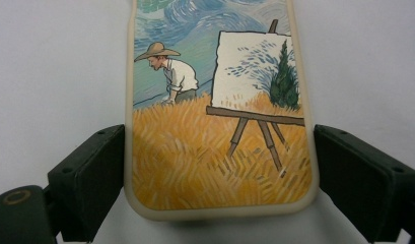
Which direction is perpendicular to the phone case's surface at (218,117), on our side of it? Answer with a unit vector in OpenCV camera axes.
(0.04, -0.16, -0.99)
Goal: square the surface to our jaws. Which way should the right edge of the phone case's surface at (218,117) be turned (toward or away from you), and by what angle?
0 degrees
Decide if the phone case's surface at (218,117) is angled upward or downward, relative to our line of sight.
Up
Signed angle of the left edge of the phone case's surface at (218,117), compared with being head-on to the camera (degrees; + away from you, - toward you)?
-5
